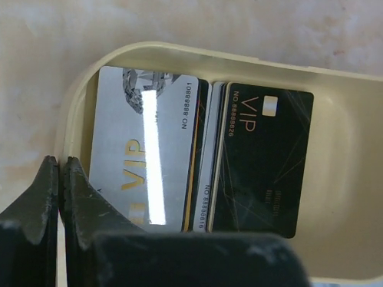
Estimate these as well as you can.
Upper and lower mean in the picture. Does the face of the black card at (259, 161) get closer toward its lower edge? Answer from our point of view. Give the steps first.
Normal (right, down, forward): (0.49, 0.12, -0.86)
Result: no
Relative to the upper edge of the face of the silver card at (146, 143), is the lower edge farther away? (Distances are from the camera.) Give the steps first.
Normal (right, down, forward): (0.48, 0.14, -0.87)
Result: yes
